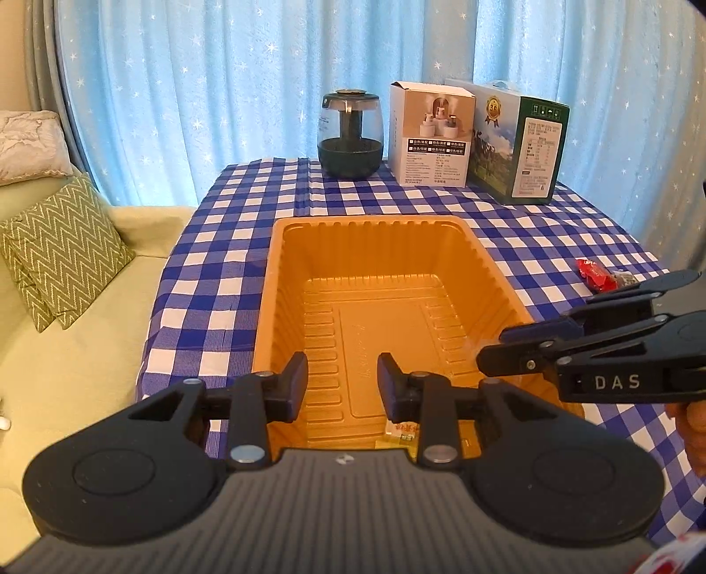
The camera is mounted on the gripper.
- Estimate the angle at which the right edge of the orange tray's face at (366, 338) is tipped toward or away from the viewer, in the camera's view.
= away from the viewer by 5 degrees
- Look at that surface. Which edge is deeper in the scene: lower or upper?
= the upper edge
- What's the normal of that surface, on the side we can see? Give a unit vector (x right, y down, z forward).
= x=0.03, y=-0.75, z=-0.66
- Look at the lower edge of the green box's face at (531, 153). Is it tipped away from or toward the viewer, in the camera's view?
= away from the viewer
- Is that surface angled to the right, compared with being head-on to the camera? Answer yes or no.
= yes
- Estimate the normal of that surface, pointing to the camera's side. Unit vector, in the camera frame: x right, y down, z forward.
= x=0.18, y=0.63, z=-0.76
